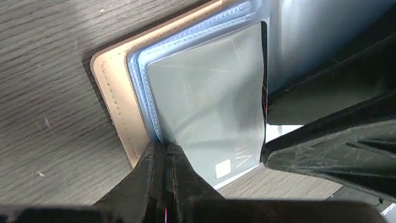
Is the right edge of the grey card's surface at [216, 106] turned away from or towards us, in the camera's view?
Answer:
away
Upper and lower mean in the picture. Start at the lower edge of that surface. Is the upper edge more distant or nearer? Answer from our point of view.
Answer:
nearer
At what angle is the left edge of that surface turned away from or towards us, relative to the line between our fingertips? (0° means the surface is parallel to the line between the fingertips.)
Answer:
23° towards
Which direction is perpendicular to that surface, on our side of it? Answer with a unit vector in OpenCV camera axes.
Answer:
x=0.47, y=0.45, z=-0.76
